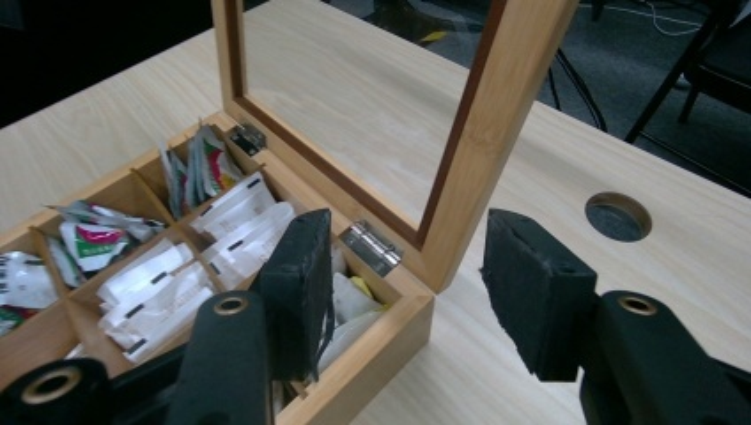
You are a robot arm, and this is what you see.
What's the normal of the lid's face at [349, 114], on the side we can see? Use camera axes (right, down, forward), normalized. x=-0.68, y=0.28, z=-0.68
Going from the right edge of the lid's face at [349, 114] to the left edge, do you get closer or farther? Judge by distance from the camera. farther
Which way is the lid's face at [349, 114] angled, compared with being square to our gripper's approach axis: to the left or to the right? left
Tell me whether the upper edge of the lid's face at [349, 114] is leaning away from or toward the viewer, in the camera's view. toward
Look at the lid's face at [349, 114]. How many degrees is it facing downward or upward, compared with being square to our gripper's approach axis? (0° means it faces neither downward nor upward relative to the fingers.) down by 5 degrees
